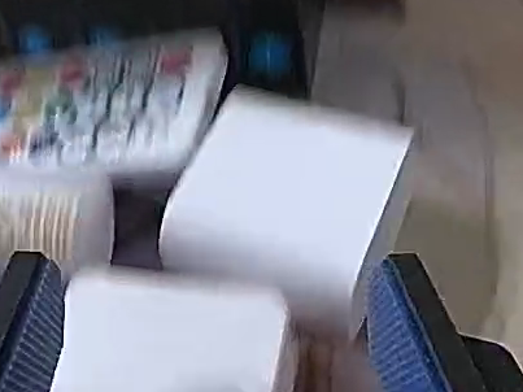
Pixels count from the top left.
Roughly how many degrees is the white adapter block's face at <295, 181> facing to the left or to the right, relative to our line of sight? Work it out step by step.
Normal (right, down, forward): (-0.15, -0.54, -0.83)
Result: Left by 8 degrees.
